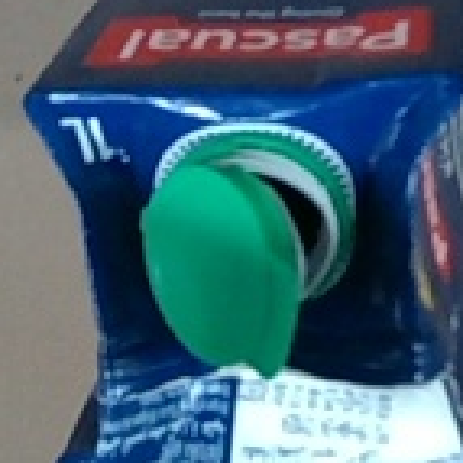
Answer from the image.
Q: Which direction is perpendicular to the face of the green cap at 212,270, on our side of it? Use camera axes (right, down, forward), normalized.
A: [-0.41, 0.24, -0.88]
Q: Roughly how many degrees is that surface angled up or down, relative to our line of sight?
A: 17° down.
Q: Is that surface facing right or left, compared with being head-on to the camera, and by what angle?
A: 26° left.
